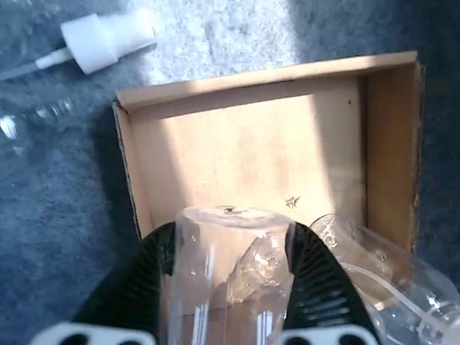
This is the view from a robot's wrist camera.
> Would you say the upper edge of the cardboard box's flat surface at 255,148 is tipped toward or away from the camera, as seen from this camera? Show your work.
Normal (right, down, forward): x=0.24, y=0.24, z=-0.94
Result: Toward
